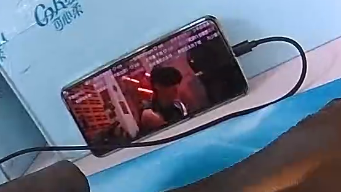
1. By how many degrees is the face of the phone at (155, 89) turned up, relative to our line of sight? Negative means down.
-7
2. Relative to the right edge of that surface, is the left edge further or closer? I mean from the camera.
Further.
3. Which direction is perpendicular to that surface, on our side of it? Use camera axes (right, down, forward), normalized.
[-0.11, 0.14, -0.98]
